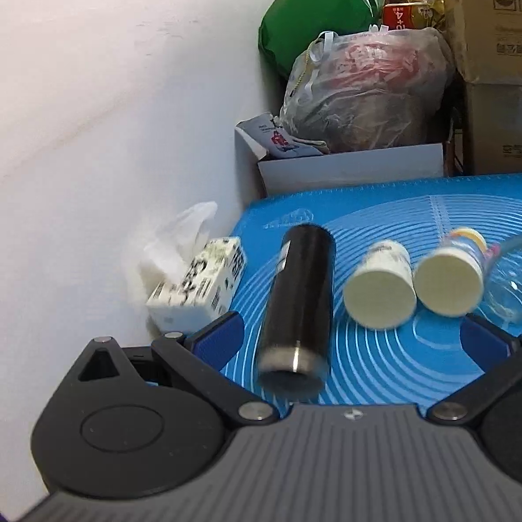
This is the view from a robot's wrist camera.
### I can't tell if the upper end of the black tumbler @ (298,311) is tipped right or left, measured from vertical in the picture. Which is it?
Right

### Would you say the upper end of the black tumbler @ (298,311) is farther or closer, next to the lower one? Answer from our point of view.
Farther

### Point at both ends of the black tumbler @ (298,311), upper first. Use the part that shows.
(314,225) and (285,397)

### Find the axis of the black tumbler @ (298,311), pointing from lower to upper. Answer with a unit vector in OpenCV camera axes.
x=0.22, y=-0.64, z=0.74

